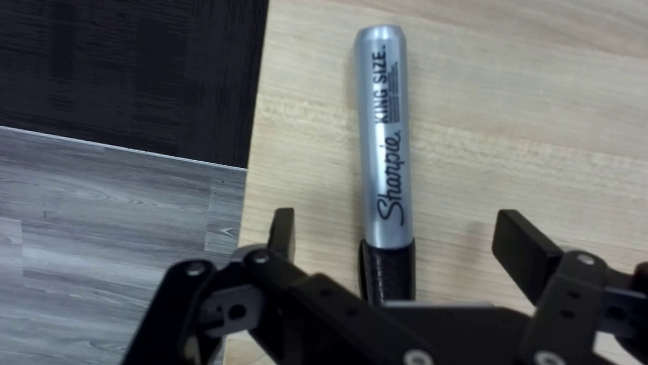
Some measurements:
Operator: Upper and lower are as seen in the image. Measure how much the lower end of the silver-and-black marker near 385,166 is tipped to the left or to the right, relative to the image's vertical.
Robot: right by 2°
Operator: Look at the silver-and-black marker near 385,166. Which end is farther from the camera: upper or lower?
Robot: lower
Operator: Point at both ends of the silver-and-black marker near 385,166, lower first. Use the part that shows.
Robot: 390,304 and 380,25
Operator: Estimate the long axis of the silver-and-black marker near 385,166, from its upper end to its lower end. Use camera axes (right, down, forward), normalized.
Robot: [0.08, 0.97, 0.23]
